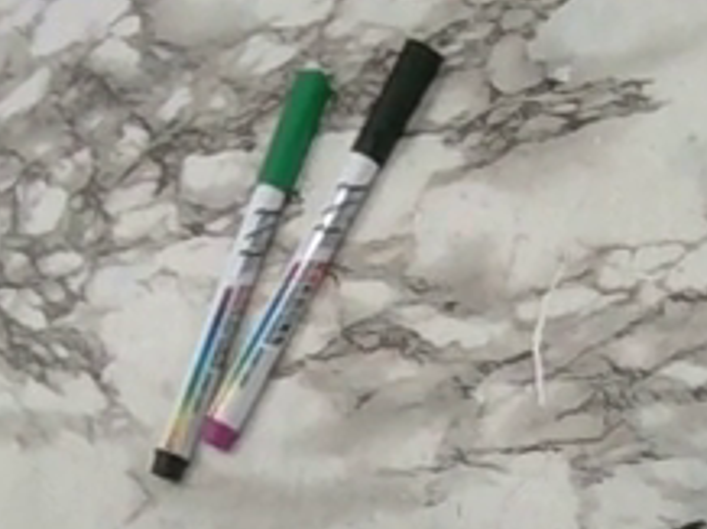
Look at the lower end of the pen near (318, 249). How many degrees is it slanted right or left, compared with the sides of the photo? 28 degrees left
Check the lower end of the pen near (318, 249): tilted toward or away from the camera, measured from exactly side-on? Toward the camera
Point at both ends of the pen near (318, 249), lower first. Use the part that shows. (212, 444) and (428, 46)
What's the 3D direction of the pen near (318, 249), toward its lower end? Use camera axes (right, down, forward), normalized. (-0.47, 0.87, -0.16)
